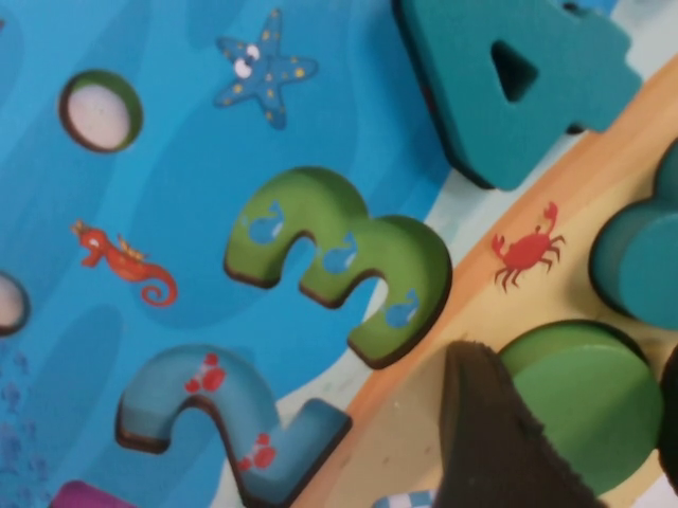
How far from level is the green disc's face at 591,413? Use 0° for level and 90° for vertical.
3°

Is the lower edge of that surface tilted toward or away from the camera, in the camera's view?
away

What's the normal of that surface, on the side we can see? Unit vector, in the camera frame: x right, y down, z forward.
[0.04, 0.35, -0.93]

